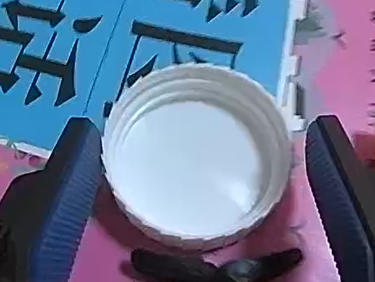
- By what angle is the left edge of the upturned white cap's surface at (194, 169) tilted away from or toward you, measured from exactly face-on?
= 2° toward me
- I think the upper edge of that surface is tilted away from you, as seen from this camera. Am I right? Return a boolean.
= true
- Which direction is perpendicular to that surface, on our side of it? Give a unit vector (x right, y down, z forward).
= x=0.01, y=-0.35, z=-0.94
